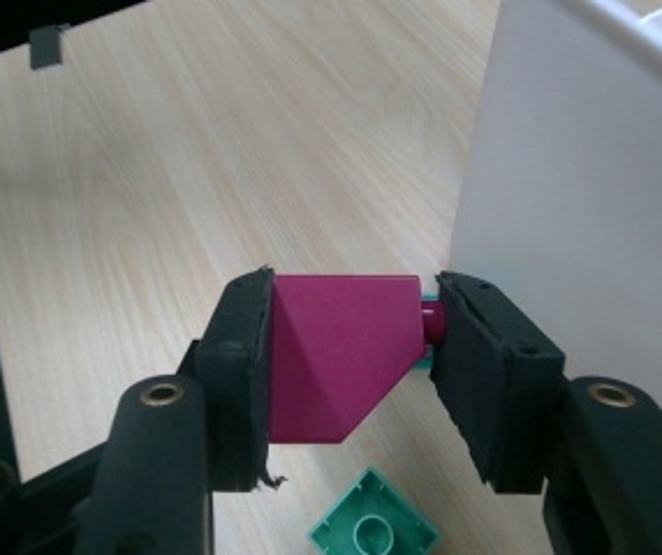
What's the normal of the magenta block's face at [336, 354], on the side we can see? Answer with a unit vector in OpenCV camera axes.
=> x=0.03, y=-0.18, z=-0.98
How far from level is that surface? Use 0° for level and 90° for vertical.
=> 21 degrees
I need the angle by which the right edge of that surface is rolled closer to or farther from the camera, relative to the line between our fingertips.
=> 1 degree closer to the camera
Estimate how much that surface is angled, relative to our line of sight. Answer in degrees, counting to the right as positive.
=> 2
